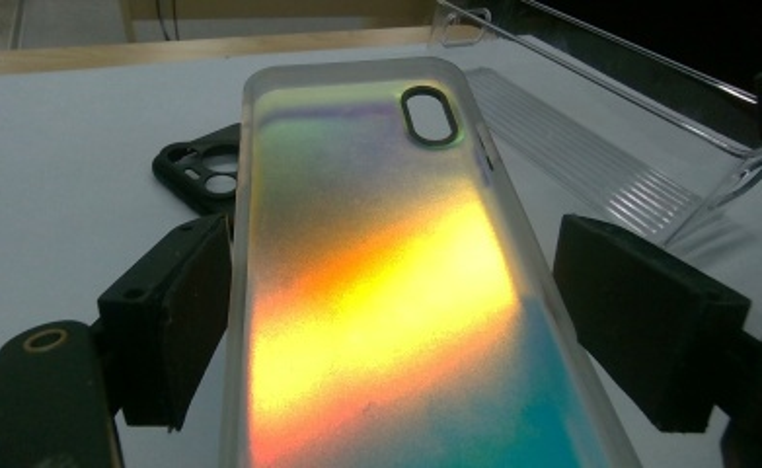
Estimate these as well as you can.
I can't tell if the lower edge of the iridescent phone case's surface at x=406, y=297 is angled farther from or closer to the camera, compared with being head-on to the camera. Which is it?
closer

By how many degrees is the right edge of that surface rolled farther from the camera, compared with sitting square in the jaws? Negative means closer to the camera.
-1

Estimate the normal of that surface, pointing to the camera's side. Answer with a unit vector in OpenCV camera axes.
x=0.05, y=-0.50, z=-0.86

